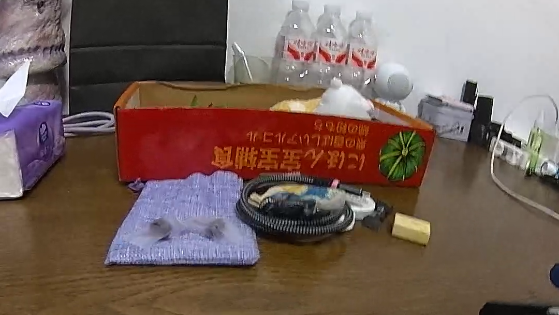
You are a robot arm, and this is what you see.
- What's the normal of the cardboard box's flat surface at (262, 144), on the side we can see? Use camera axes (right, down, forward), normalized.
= [0.24, 0.33, -0.91]
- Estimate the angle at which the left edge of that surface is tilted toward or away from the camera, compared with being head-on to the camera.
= toward the camera by 12°
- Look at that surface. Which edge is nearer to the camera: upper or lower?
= the upper edge
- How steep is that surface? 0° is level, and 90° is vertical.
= 90°
